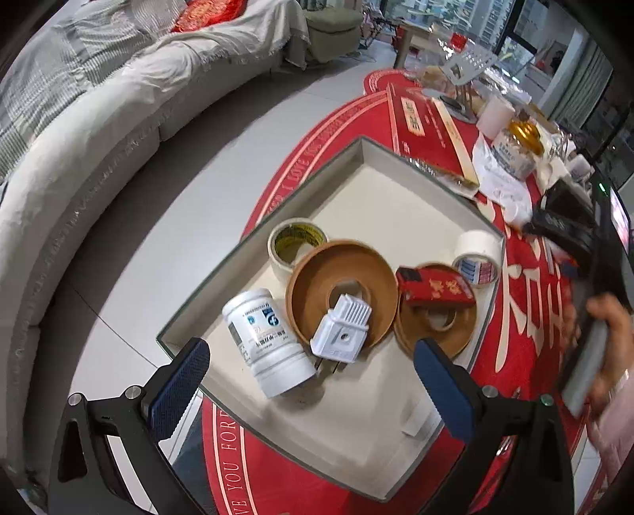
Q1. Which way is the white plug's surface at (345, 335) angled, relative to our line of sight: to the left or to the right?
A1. To the right.

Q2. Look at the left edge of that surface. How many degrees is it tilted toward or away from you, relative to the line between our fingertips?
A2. Toward me by 7 degrees.

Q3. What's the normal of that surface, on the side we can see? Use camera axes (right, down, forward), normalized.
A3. [0.16, 0.06, -0.98]

